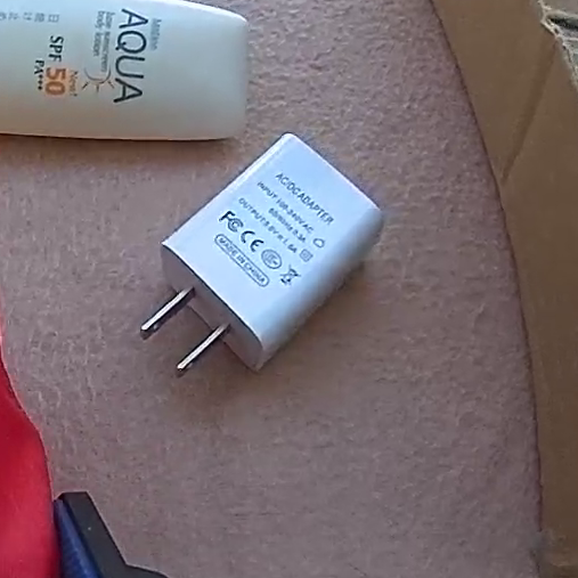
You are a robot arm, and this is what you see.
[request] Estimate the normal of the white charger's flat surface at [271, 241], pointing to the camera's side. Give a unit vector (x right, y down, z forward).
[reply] [0.13, -0.40, -0.91]
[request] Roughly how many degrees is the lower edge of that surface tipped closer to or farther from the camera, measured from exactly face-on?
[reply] Closer to the camera by 28°
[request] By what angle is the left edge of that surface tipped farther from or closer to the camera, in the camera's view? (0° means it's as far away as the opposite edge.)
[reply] Closer to the camera by 6°
